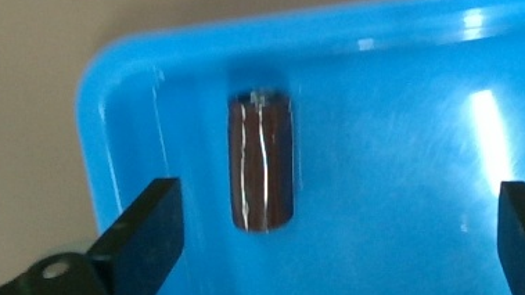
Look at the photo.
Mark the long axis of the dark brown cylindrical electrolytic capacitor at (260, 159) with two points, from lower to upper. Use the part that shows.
(264, 231) and (256, 91)
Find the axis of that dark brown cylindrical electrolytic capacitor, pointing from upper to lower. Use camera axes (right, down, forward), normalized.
[0.07, 0.96, 0.28]
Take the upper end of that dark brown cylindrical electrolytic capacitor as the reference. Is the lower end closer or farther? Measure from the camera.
Farther.
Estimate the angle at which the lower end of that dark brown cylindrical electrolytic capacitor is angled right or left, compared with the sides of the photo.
Right by 3°.
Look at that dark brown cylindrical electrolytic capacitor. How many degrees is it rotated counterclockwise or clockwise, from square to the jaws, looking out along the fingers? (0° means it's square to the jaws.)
Counterclockwise by 1°.
